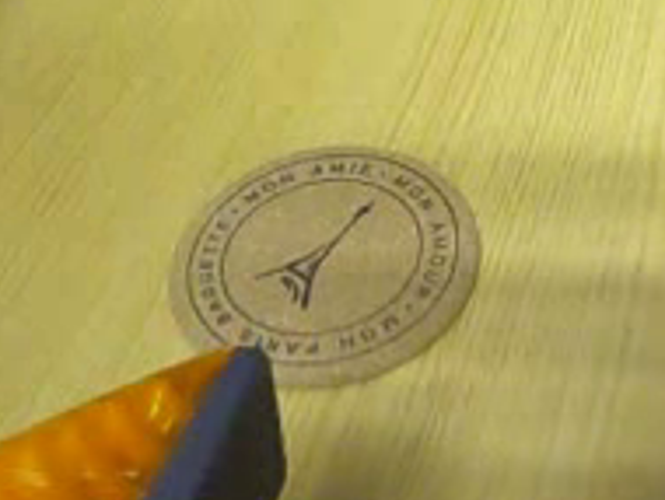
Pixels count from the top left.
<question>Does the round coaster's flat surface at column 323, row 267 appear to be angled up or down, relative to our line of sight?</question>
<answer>up</answer>
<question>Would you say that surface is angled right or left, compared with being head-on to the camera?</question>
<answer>left</answer>
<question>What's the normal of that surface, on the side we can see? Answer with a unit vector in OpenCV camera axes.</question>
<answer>(-0.31, -0.56, -0.77)</answer>
